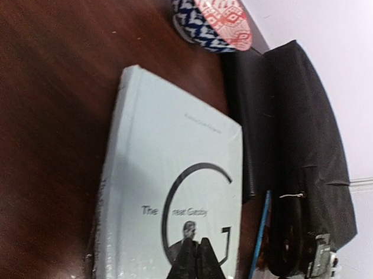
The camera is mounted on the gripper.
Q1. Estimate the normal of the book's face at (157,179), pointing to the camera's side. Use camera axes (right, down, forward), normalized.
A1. [0.69, -0.15, -0.70]

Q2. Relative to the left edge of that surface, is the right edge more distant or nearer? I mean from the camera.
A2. more distant

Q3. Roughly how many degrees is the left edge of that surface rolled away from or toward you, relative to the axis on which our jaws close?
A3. 47 deg toward

